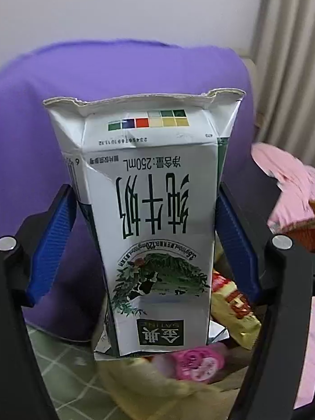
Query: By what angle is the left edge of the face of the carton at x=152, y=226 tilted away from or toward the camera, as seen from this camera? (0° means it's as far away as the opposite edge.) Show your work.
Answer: Normal (right, down, forward): x=0.08, y=0.44, z=-0.89
Result: 4° toward
